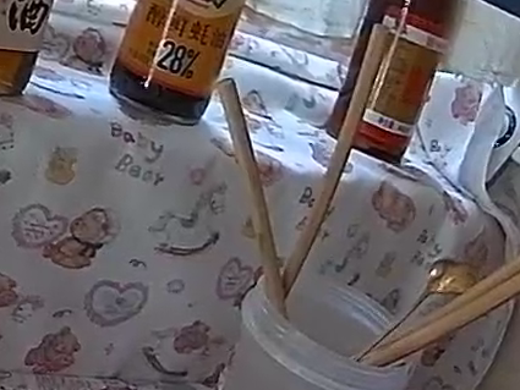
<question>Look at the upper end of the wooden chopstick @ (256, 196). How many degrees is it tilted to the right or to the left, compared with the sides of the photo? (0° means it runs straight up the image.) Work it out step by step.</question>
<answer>Ends: upper (225, 77); lower (280, 317)
Result: Left by 13°.</answer>
